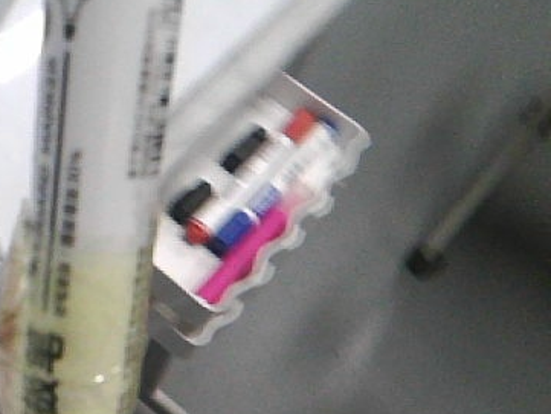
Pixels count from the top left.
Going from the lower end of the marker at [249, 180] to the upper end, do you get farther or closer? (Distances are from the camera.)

Farther.

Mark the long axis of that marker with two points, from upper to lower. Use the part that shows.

[313, 114] and [188, 242]

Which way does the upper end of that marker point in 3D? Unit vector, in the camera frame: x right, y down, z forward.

x=0.49, y=-0.55, z=0.68

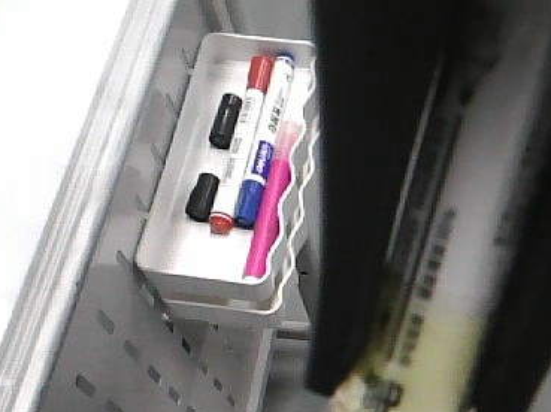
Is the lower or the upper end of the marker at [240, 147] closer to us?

Lower.

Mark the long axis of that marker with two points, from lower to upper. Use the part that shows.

[216, 233] and [265, 56]

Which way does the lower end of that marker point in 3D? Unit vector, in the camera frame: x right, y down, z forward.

x=-0.21, y=0.81, z=-0.54

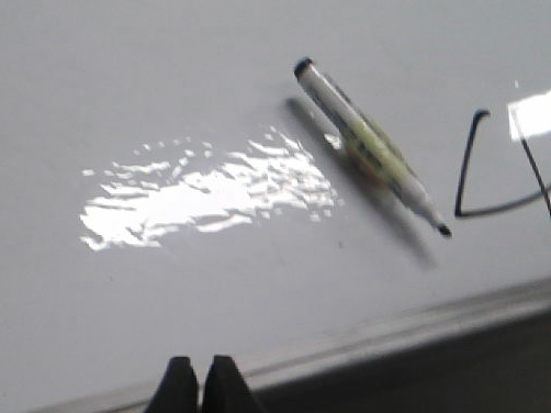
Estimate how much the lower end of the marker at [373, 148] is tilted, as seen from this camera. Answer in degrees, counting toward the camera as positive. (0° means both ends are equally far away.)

9

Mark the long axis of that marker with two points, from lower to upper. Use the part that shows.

[449, 236] and [299, 62]

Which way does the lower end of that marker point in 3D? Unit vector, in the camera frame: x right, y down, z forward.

x=0.61, y=0.78, z=-0.18

